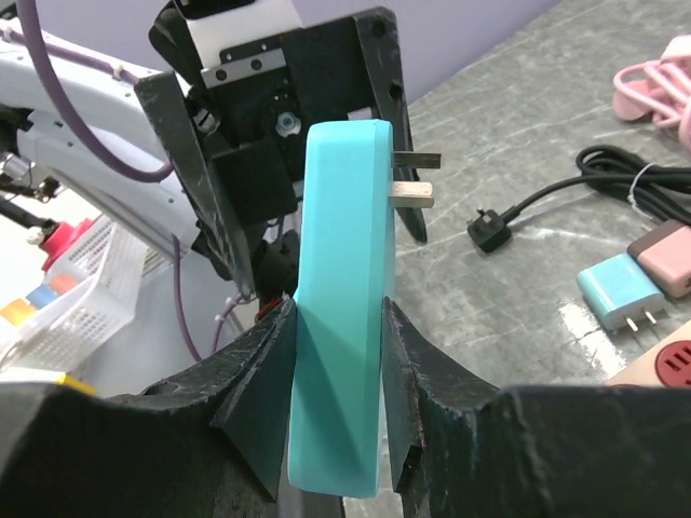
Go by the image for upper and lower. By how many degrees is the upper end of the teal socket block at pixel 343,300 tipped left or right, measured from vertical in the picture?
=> right by 3 degrees
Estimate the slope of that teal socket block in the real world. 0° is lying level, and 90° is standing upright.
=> 30 degrees
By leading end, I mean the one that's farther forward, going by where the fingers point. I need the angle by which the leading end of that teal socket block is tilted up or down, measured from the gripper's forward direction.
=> up by 34 degrees
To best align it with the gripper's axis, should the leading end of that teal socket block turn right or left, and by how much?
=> turn it left by 3 degrees
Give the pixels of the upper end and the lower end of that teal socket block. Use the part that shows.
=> 351,118 and 333,497
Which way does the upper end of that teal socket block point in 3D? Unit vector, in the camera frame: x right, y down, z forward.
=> [0.05, -0.99, 0.09]
